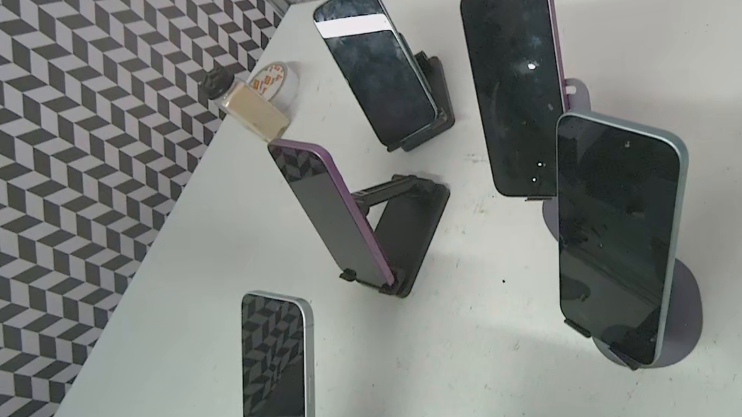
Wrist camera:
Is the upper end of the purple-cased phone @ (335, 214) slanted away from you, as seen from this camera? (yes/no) No.
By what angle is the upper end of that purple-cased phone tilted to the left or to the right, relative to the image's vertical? 32 degrees left.
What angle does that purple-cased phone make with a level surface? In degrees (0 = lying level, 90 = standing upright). 67 degrees.
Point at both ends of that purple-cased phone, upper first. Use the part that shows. (285, 133) and (383, 291)
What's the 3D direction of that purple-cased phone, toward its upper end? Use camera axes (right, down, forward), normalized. x=-0.46, y=-0.77, z=-0.45
